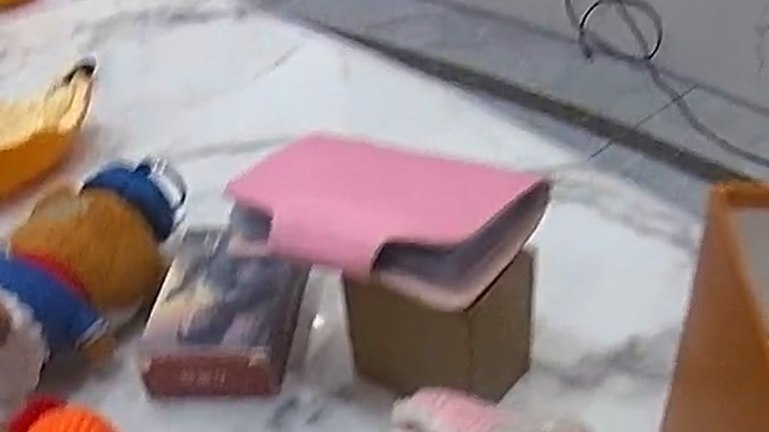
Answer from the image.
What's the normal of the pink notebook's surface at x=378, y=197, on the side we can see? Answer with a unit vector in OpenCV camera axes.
(-0.07, -0.88, -0.47)
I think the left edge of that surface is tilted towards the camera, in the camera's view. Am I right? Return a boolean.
false
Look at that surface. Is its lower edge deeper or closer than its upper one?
closer
